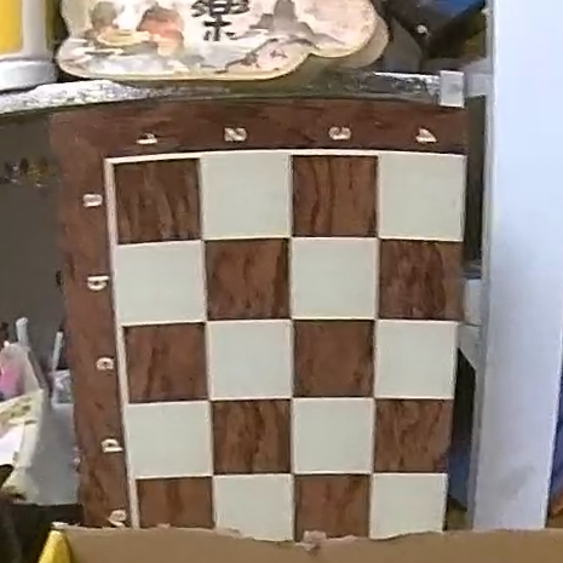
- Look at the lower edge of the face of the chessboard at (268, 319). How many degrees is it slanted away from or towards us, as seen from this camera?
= 12 deg away from us.
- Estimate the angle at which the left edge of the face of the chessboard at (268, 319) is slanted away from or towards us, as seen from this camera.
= 1 deg towards us.
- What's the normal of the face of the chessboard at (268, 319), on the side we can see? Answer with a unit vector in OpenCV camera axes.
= x=0.02, y=0.16, z=-0.99
